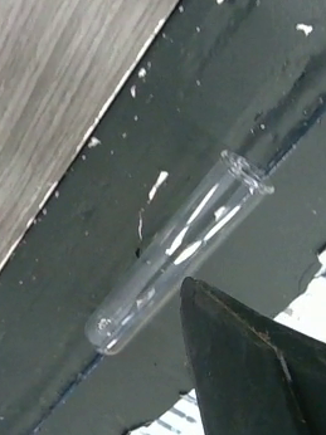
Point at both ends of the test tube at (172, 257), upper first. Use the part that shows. (251, 163) and (96, 348)
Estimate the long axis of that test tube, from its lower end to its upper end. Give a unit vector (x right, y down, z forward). [0.57, -0.74, -0.35]
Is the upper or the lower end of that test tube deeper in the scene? Lower
